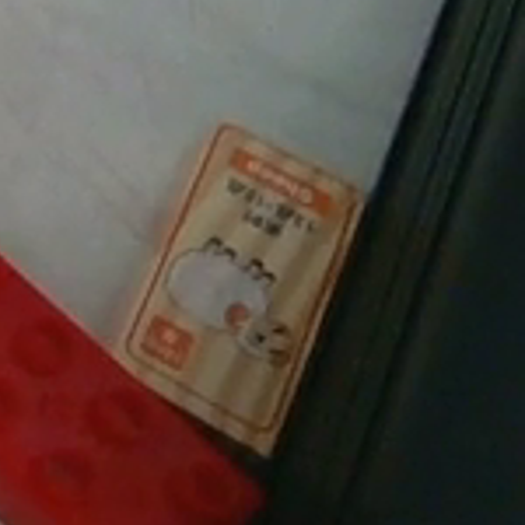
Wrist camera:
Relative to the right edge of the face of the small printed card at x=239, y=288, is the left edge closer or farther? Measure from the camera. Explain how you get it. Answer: Normal (right, down, forward): x=0.39, y=-0.34, z=-0.85
Result: Closer
